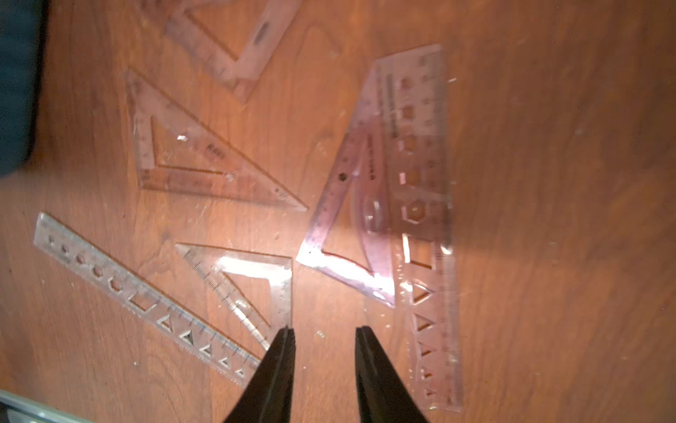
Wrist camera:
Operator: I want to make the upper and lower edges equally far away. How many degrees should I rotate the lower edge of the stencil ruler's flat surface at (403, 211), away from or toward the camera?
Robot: Turn it toward the camera by 15°
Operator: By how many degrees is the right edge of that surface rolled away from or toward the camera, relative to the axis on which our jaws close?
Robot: Toward by 8°
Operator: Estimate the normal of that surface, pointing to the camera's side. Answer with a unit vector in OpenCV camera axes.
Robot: [-0.12, 0.25, -0.96]
